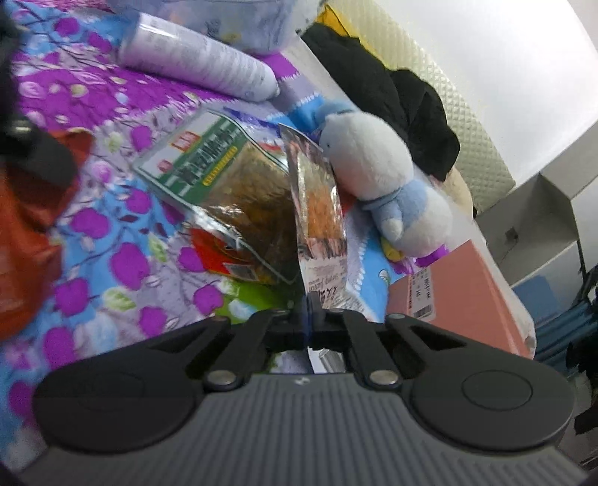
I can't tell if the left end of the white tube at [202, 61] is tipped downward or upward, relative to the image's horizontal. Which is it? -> Up.
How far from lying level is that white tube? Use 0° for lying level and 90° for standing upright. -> 3 deg.
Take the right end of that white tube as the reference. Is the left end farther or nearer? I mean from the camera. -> Nearer.
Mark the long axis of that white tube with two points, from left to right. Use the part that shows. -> [124, 37] and [278, 93]
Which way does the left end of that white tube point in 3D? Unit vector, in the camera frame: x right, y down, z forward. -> x=-0.58, y=0.10, z=-0.81
